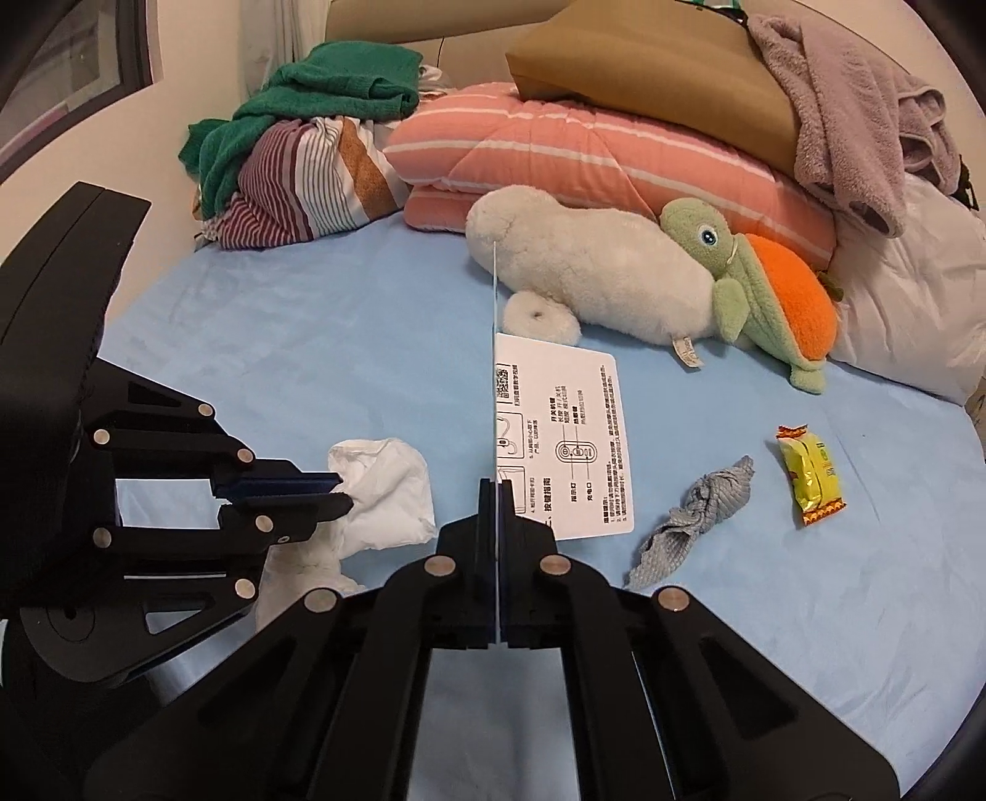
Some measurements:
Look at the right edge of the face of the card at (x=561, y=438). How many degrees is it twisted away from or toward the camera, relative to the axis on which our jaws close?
21° away
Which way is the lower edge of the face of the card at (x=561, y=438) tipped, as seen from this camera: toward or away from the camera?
toward
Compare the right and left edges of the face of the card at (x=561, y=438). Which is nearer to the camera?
left
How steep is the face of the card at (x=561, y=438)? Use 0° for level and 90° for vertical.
29°
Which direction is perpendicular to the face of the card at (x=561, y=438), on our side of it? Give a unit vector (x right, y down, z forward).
[0.36, -0.36, -0.86]
